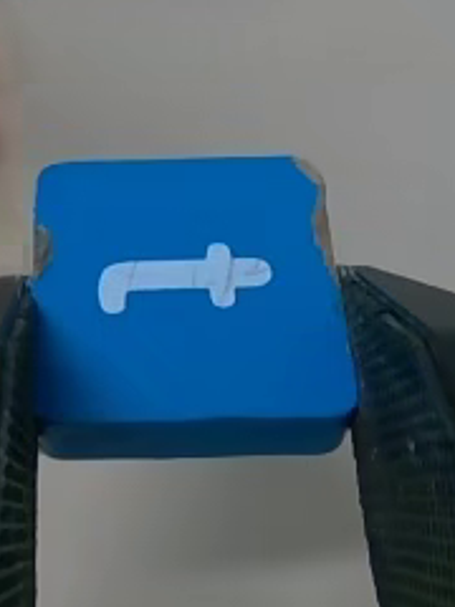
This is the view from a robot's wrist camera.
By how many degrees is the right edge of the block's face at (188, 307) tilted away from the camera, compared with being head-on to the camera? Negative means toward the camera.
3

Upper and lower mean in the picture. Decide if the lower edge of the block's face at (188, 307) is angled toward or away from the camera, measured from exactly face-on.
toward

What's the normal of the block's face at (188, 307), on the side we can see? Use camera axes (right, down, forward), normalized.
[0.08, -0.58, -0.81]

